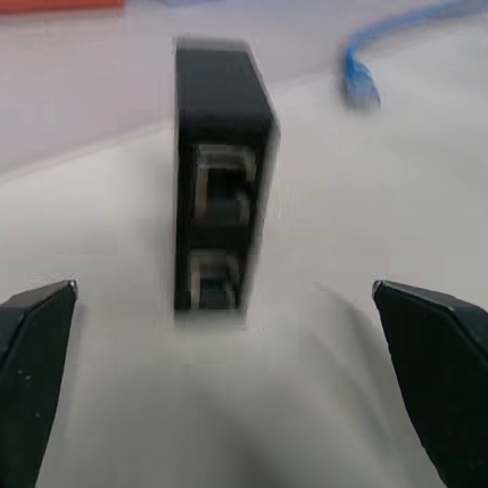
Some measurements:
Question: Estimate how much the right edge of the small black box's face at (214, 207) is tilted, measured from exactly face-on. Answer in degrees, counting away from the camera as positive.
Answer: 4

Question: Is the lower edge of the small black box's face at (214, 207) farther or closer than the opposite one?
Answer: farther

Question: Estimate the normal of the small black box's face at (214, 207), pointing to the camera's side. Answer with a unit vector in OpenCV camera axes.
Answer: [0.10, 0.67, -0.73]

